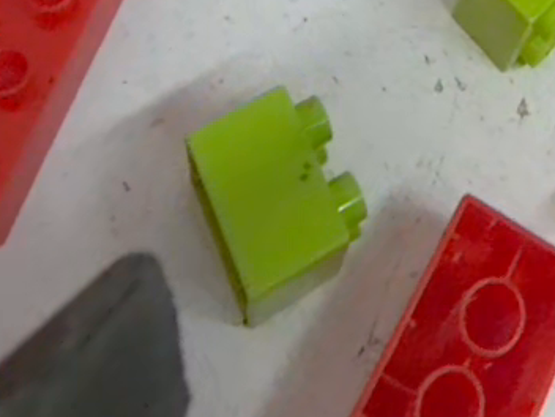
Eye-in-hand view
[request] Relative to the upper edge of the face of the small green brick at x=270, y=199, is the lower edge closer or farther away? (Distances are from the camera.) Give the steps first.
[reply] Normal (right, down, forward): [0.00, -0.20, -0.98]
Result: closer
